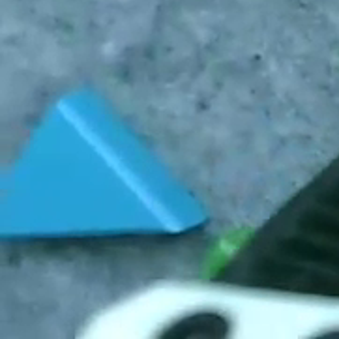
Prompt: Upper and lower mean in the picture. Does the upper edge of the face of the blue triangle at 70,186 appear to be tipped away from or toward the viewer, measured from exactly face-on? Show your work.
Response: Normal (right, down, forward): x=-0.62, y=0.14, z=-0.77
Result: toward

